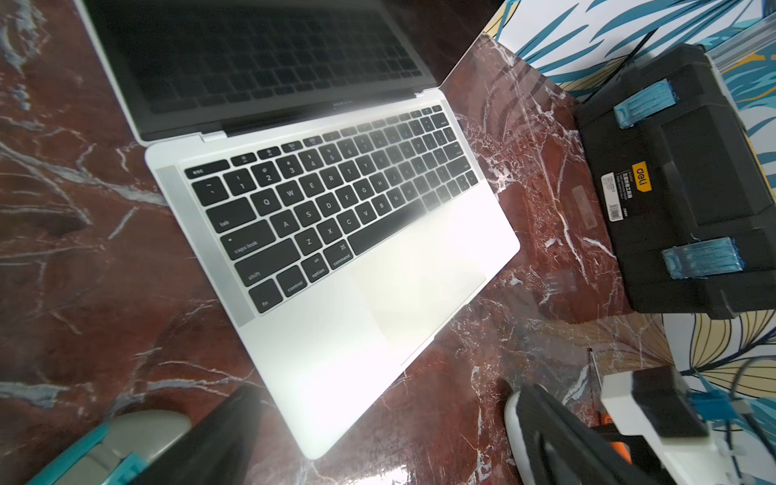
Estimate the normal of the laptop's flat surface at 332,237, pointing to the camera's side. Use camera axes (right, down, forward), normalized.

x=0.51, y=-0.25, z=-0.82

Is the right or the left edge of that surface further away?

Right.

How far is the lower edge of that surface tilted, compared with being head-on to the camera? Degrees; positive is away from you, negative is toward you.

-16

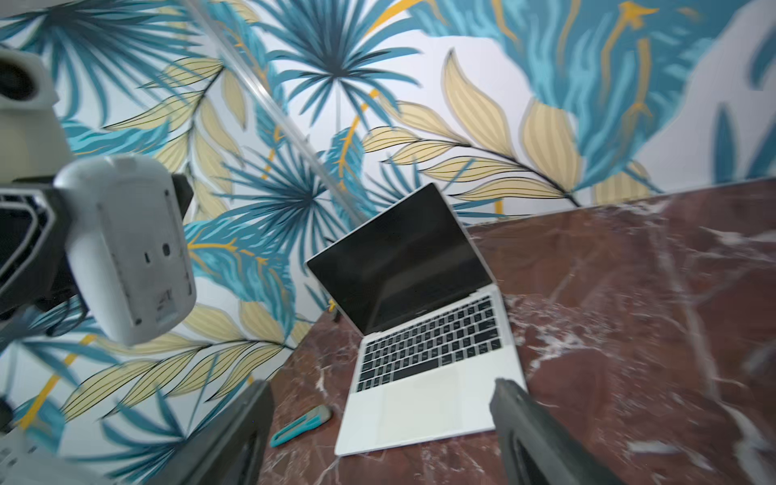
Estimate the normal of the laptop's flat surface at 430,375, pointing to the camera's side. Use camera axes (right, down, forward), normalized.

x=-0.58, y=-0.73, z=-0.36

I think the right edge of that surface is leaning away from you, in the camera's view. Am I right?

No.

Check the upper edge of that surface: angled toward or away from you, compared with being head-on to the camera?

Away.

